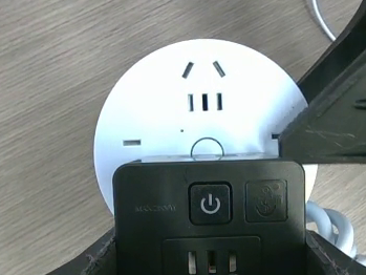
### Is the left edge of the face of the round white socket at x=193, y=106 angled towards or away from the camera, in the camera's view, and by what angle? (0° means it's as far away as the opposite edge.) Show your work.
Normal (right, down, forward): (-0.05, -0.02, -1.00)
Result: 1° away

